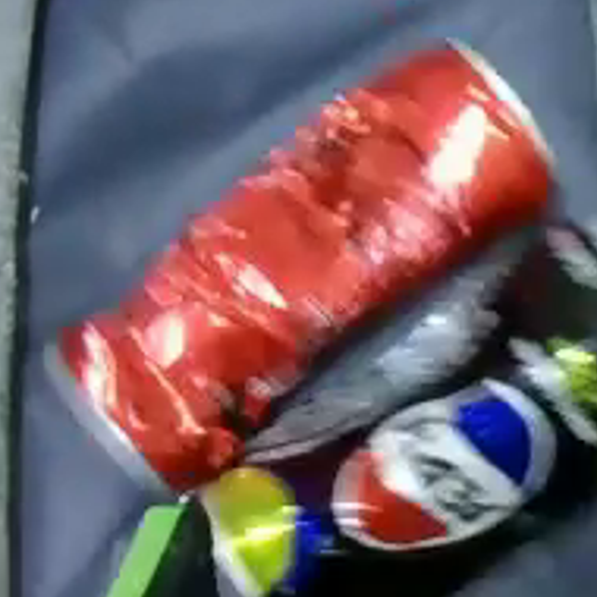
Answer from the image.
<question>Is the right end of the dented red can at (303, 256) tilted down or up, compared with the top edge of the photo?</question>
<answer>Up.</answer>
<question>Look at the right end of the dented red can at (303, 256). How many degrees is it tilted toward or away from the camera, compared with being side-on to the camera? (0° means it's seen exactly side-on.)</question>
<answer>Away from the camera by 1 deg.</answer>
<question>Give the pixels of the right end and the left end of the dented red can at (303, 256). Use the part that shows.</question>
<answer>(509, 88) and (100, 427)</answer>
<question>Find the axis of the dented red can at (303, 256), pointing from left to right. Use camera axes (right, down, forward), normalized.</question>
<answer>[0.77, -0.64, -0.01]</answer>
